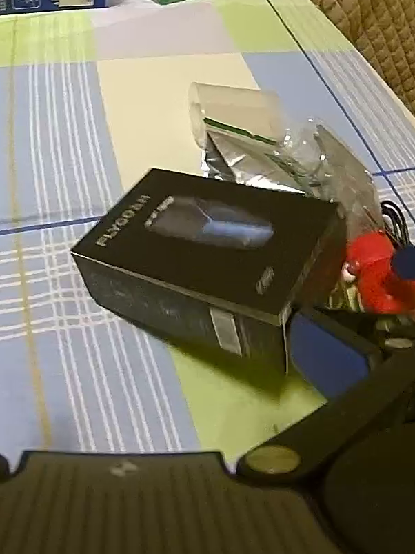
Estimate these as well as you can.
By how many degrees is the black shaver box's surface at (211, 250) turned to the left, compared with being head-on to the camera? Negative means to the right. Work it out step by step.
Normal (right, down, forward): (-0.17, -0.63, -0.76)
Result: 13
